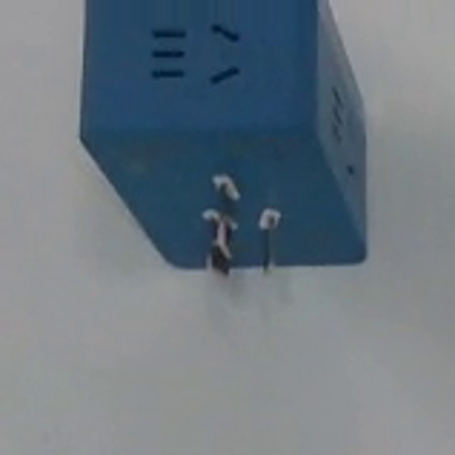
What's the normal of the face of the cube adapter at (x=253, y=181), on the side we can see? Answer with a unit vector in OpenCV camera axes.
(-0.08, 0.78, -0.63)

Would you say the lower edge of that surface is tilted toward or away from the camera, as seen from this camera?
away from the camera

